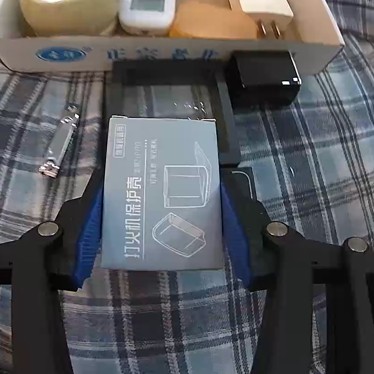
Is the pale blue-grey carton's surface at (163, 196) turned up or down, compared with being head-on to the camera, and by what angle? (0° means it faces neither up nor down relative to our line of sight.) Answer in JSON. {"direction": "up", "degrees": 7}
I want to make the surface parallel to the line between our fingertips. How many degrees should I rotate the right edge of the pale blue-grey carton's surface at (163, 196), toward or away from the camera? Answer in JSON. {"turn": "toward", "degrees": 2}
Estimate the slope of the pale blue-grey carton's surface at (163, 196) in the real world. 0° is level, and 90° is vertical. 4°
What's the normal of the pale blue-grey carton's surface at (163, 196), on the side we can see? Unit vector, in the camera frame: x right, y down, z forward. [0.13, -0.16, -0.98]
